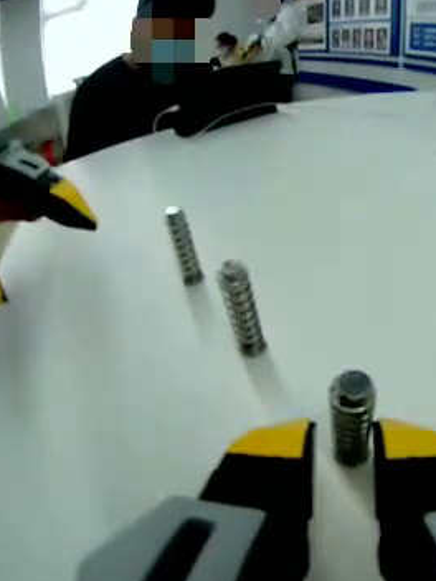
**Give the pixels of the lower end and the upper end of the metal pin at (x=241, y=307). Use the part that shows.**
(x=254, y=354) and (x=230, y=260)

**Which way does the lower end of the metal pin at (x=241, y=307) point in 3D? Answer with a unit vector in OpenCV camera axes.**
(0.22, 0.74, 0.63)

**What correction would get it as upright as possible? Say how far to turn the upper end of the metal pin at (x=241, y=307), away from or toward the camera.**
Turn it 1° away from the camera.

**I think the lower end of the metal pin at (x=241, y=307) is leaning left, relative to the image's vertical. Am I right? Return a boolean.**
False

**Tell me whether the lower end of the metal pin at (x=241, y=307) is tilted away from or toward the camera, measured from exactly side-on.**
Away.

